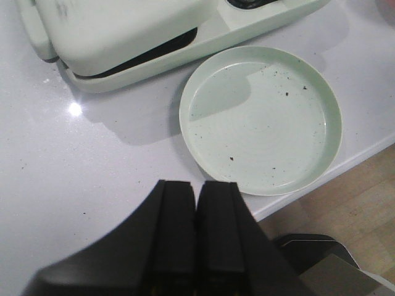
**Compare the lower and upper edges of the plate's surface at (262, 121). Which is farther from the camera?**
The upper edge

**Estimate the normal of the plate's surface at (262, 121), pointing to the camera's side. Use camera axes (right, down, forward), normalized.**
(0.04, -0.31, -0.95)

